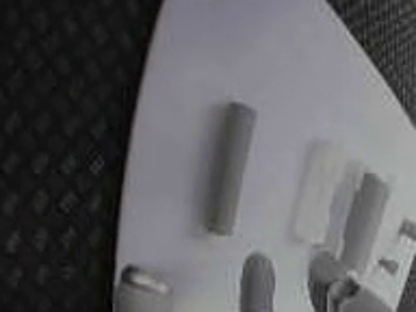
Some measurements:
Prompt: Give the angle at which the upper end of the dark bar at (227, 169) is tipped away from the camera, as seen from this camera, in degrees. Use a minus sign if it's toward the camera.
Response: 1

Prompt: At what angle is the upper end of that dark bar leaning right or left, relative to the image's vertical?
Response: 10° right.

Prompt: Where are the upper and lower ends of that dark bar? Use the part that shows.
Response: (240, 103) and (216, 234)

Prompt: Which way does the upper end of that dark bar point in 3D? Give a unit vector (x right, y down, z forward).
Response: (0.20, -0.98, 0.03)

